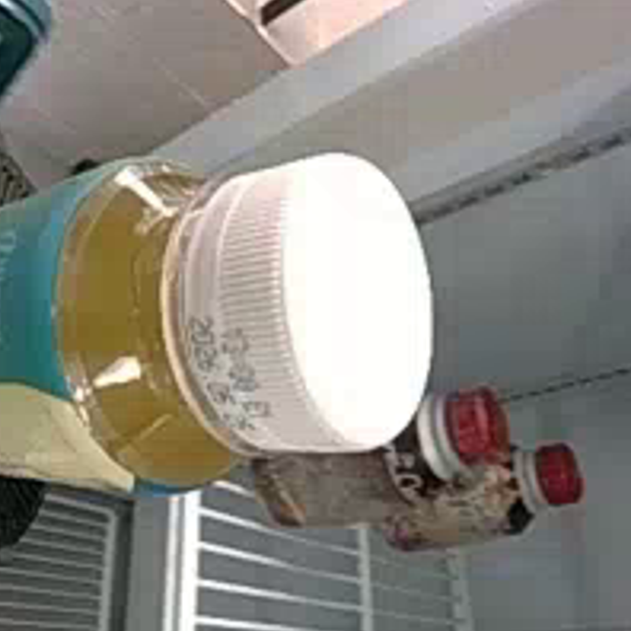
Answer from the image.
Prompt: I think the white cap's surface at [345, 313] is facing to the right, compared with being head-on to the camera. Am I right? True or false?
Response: true

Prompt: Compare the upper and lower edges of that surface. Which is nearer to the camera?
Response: lower

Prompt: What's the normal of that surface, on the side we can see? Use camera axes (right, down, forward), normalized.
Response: (0.76, -0.13, -0.63)

